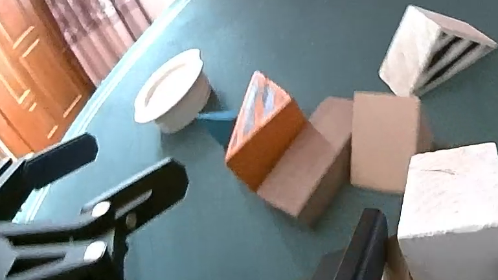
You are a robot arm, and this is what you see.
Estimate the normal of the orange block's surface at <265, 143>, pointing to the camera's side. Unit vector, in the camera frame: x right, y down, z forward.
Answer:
[0.34, 0.36, -0.87]
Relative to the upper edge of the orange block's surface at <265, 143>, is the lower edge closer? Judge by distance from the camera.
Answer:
no
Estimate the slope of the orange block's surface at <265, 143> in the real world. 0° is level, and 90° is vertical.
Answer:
84 deg
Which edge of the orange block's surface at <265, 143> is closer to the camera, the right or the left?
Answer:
left
